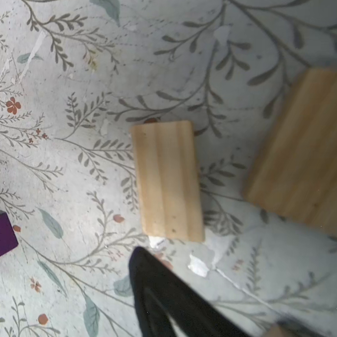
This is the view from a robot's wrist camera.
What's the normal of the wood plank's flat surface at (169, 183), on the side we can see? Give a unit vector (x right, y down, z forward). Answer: x=-0.02, y=0.19, z=-0.98
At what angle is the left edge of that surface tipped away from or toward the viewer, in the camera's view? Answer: Away from the viewer by 2°.
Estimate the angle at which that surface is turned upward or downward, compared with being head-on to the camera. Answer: Downward by 14°.
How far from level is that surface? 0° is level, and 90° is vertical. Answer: 1°.
